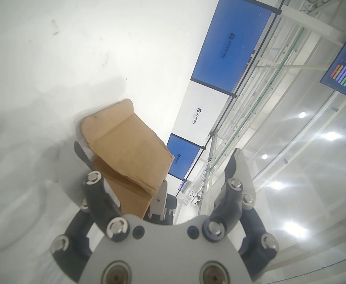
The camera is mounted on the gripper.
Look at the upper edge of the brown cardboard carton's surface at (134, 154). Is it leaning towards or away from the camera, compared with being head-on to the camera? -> Away
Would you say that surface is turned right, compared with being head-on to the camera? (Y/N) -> Y
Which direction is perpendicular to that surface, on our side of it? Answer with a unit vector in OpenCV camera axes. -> [0.68, -0.43, -0.59]
